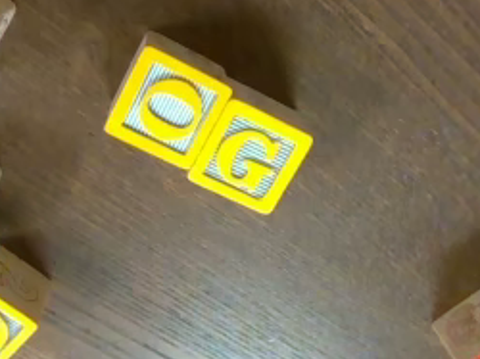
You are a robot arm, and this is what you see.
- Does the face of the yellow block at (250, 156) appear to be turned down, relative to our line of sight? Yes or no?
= yes
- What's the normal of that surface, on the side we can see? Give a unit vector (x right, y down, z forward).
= x=0.10, y=0.40, z=-0.91
